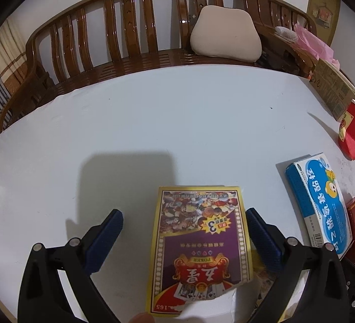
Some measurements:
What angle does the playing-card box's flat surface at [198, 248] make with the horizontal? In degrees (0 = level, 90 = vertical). 15 degrees
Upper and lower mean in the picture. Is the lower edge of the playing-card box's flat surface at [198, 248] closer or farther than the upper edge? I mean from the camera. Closer
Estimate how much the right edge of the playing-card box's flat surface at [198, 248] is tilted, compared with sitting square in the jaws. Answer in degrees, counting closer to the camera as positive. 3
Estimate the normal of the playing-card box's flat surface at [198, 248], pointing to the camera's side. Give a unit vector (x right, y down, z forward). (-0.07, -0.69, -0.72)
